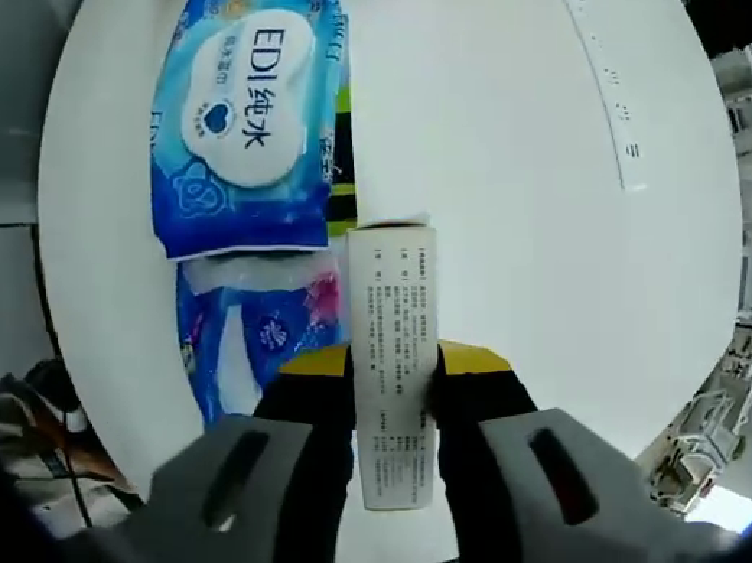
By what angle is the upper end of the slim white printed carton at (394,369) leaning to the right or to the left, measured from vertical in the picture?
To the left by 2°
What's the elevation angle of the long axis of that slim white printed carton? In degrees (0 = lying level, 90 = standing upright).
5°
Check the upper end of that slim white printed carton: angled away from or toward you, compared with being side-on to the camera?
Toward me
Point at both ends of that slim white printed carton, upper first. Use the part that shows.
(388,223) and (400,510)
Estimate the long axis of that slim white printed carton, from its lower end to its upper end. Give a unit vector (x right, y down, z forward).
[-0.03, -1.00, -0.09]
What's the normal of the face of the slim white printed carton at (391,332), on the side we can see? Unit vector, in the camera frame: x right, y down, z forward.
[0.03, 0.10, -0.99]
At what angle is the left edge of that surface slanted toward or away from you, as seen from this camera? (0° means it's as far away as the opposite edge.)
Toward me by 5°
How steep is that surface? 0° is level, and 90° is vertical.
7°
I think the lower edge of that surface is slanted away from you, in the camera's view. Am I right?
Yes
